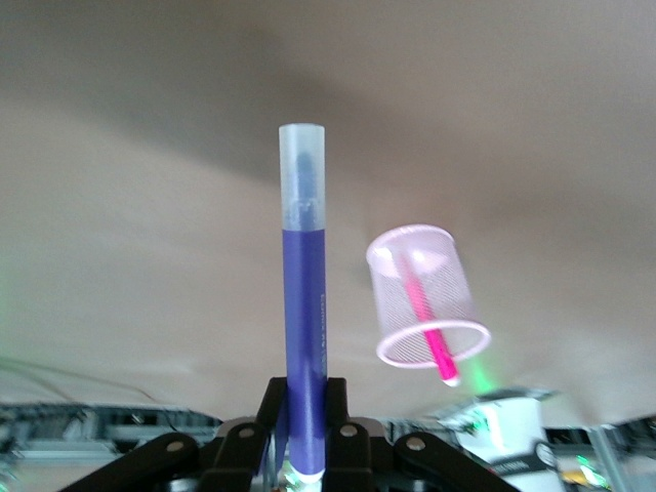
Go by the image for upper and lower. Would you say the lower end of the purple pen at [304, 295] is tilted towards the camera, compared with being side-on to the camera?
Nope
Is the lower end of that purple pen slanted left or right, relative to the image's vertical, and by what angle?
Right by 1°
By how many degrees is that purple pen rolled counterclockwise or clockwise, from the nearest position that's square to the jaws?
0°
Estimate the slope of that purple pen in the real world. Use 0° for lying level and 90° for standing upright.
47°
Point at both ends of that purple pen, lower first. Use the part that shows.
[309, 482] and [300, 124]
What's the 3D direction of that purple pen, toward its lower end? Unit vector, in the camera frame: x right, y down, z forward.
(0.02, 0.99, 0.11)
